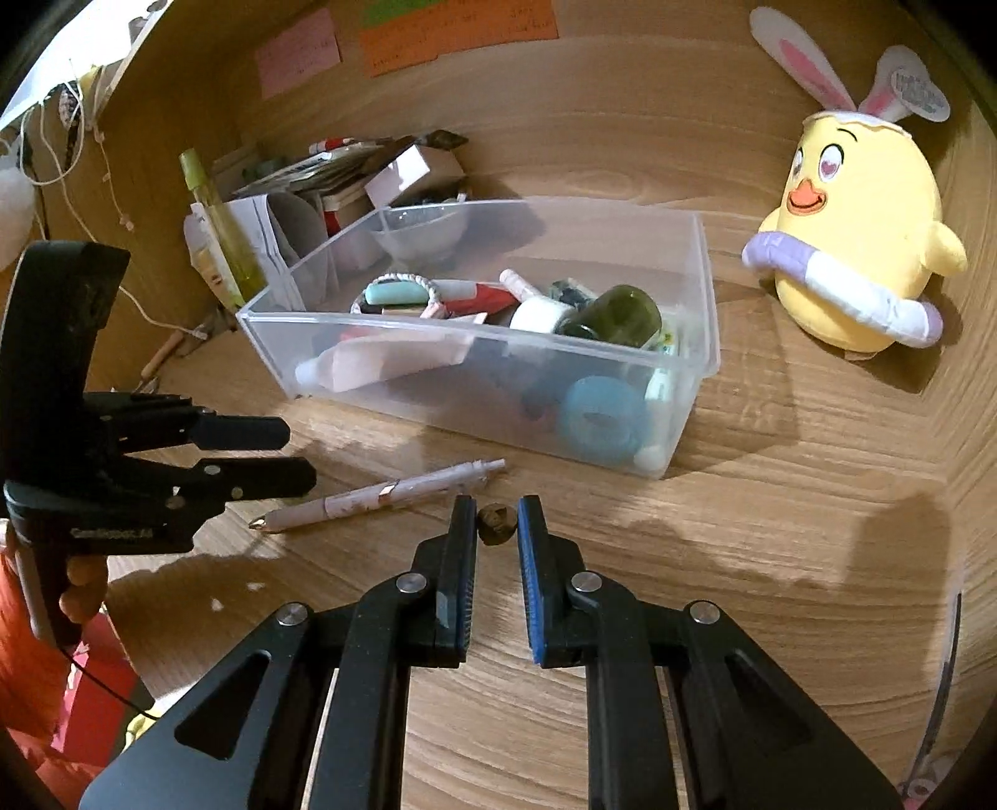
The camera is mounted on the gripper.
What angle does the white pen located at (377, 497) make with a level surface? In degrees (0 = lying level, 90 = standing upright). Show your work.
Ends: right (505, 462); left (249, 526)
Axis, left to right (right, down, forward): (0.96, -0.27, 0.07)
Up: (-0.15, -0.68, -0.71)
Result: 1°
